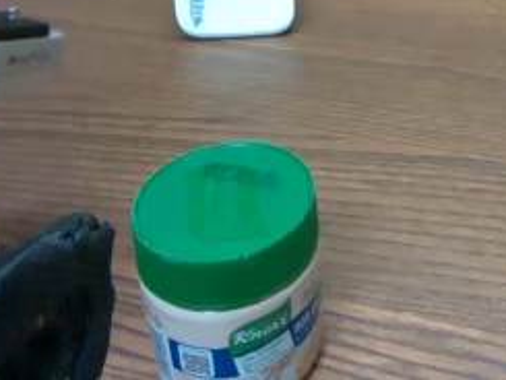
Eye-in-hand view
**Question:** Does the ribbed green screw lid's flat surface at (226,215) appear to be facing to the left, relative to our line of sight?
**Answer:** yep

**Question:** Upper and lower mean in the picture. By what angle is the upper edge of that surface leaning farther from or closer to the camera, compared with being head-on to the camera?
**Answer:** farther from the camera by 48°

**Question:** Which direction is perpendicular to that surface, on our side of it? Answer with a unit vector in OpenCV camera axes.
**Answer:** [-0.10, -0.76, -0.64]

